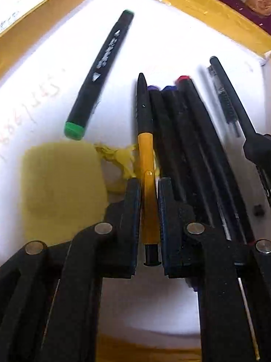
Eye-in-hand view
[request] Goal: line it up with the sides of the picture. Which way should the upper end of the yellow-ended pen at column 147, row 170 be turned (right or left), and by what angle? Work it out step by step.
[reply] Ends: upper column 141, row 73; lower column 153, row 265
Result: turn it 3 deg right
